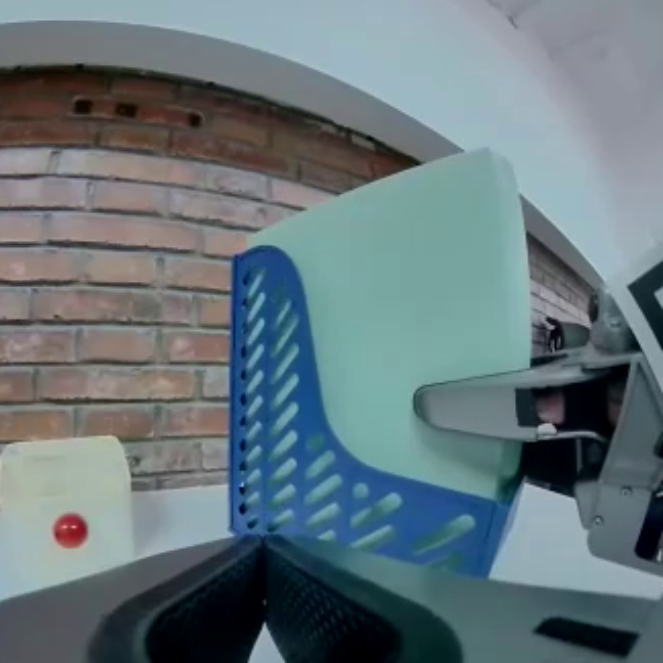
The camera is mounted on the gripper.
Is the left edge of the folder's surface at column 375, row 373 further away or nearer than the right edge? Further away.
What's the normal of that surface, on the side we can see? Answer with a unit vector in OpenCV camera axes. [-0.57, -0.12, -0.81]
